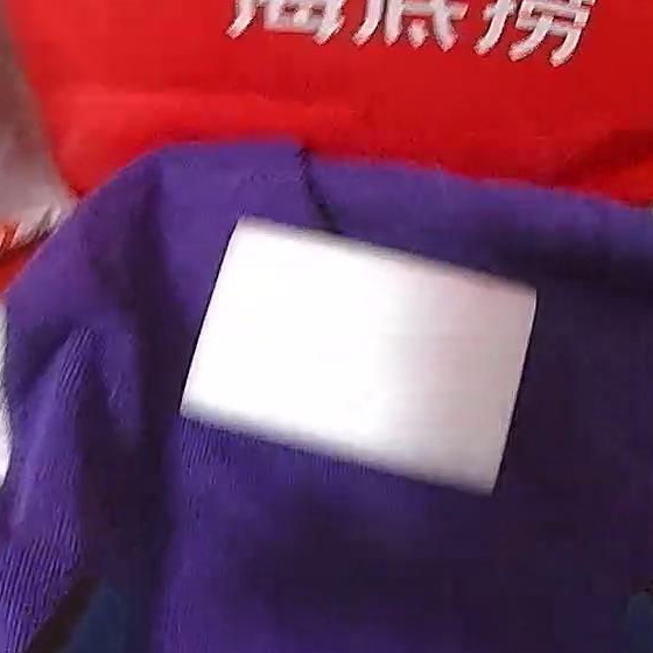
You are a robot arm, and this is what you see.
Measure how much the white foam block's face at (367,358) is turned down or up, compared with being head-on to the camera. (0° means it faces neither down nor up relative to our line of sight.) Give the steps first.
Normal (right, down, forward): x=-0.08, y=-0.27, z=-0.96
Result: up by 13°
